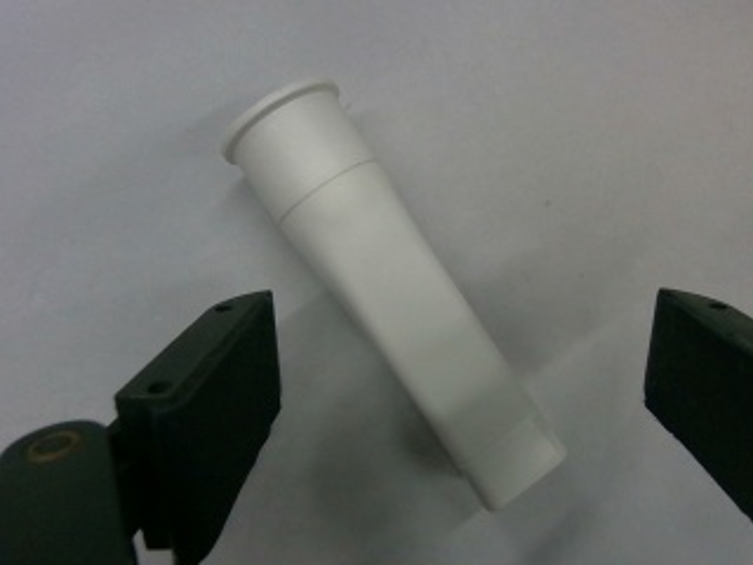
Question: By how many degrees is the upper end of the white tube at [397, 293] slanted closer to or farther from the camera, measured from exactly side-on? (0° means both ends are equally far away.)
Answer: 2° closer to the camera.

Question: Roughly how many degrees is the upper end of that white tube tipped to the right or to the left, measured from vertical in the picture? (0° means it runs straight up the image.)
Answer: 35° to the left.

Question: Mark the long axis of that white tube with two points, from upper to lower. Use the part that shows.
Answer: [262, 98] and [531, 485]

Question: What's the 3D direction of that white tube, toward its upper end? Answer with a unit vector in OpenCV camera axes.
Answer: (-0.57, -0.82, 0.01)

